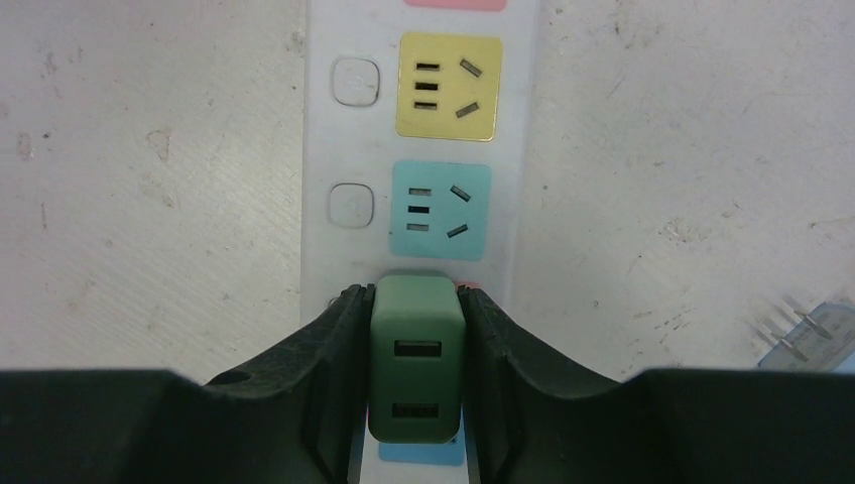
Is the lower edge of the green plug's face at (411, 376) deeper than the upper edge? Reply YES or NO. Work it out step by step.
Normal (right, down, forward): x=0.04, y=0.15, z=-0.99
Result: YES
